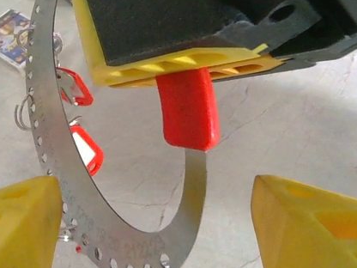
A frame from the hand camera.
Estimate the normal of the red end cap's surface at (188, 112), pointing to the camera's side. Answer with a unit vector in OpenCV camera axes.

(-0.57, 0.14, -0.81)

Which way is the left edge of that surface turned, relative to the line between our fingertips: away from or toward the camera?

Away.

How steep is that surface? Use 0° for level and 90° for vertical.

48°.

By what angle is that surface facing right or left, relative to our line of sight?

33° left.

